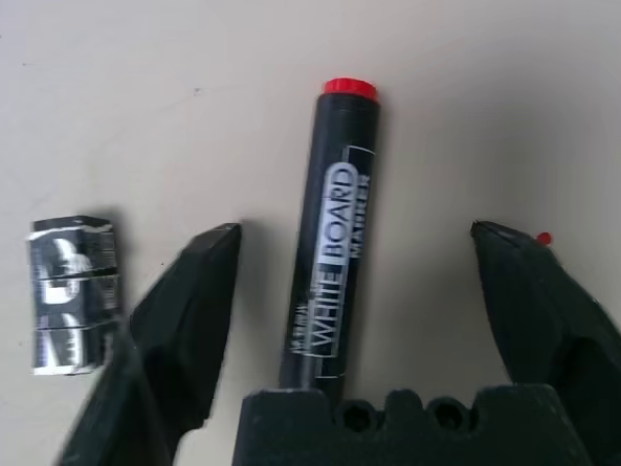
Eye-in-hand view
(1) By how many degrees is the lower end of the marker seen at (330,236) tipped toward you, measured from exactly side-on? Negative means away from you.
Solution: -1
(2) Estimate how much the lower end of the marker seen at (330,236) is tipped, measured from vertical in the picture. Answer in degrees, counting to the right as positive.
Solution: -8
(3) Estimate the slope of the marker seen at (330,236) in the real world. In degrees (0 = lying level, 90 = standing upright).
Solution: 2 deg
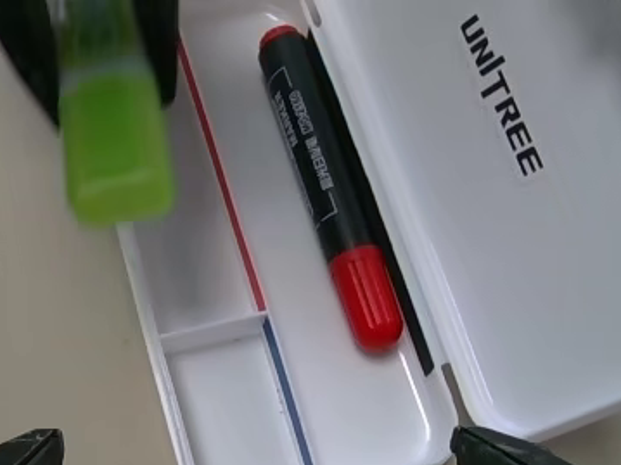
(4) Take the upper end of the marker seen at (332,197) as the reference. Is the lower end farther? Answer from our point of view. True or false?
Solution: false
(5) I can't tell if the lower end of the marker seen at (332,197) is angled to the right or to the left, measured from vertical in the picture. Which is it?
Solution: to the right
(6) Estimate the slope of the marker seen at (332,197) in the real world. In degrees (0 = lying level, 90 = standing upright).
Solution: 1 deg
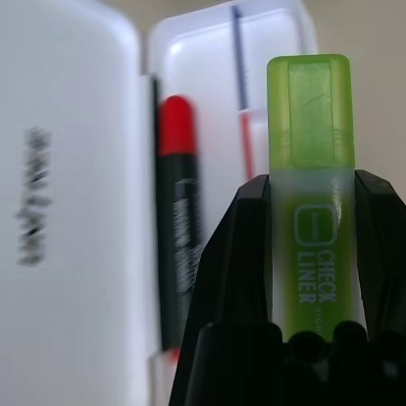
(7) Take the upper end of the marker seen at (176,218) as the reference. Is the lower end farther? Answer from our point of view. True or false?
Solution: false
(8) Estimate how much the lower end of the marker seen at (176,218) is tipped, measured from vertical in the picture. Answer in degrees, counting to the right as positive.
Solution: 0
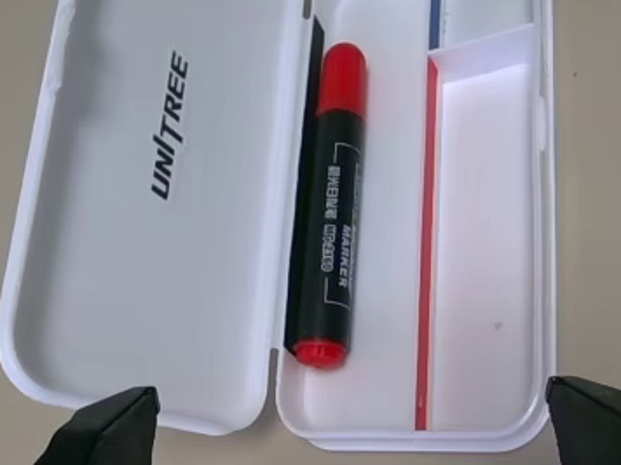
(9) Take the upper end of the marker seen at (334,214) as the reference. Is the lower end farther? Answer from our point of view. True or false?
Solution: false
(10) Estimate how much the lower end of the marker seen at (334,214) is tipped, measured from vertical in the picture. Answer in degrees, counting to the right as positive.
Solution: -6
